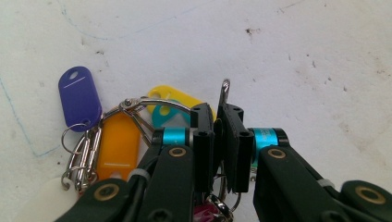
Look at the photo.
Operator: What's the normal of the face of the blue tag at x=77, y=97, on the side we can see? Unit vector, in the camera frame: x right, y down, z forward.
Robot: [-0.04, -0.40, -0.92]
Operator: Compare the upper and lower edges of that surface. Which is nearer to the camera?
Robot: the lower edge
